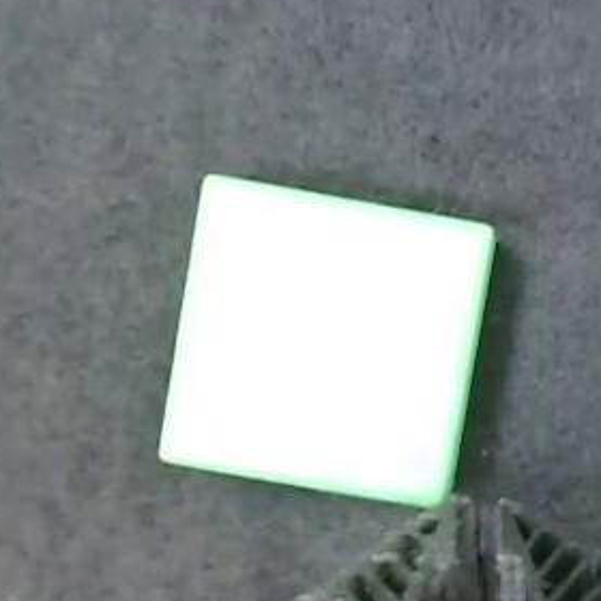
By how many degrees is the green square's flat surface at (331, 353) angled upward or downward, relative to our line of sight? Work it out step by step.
Normal (right, down, forward): x=-0.24, y=-0.07, z=-0.97
Result: Up by 1°
